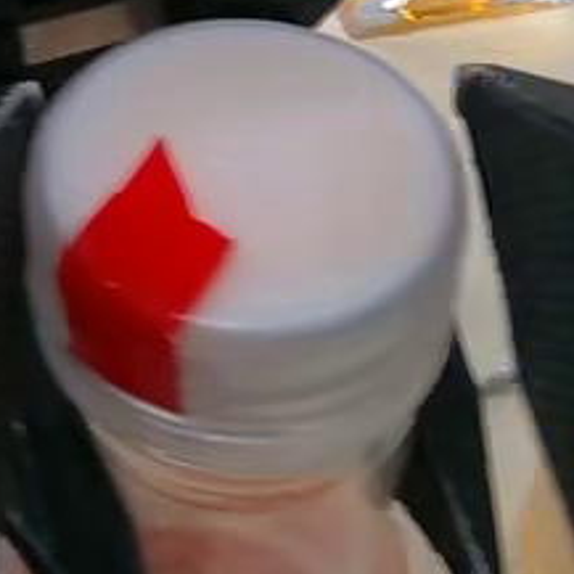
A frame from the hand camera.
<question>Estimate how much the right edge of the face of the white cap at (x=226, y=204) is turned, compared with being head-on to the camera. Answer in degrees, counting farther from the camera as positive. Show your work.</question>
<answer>Normal (right, down, forward): [0.10, -0.58, -0.81]
Result: 4</answer>
